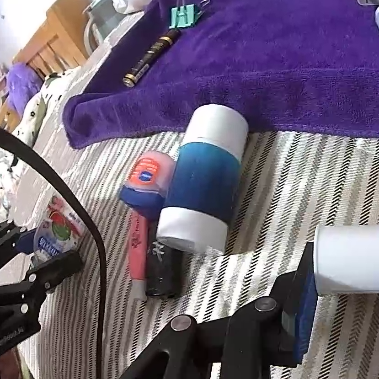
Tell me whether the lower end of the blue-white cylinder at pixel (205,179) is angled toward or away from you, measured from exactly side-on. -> toward me
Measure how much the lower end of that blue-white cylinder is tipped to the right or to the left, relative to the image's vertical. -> 14 degrees to the left
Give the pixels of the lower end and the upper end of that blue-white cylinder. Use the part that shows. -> (190,253) and (226,107)
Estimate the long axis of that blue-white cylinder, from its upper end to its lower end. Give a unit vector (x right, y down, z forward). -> [-0.25, 0.92, -0.31]
